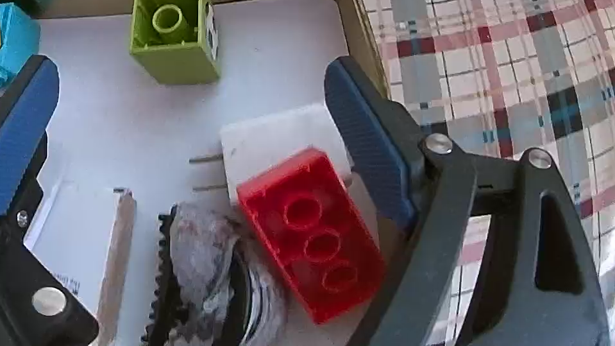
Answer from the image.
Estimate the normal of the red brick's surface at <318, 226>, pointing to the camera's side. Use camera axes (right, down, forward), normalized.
(0.17, 0.26, -0.95)
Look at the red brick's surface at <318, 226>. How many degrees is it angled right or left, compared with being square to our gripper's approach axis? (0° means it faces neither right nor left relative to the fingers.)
Left by 9°
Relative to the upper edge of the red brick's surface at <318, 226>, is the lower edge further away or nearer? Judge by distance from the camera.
Further away
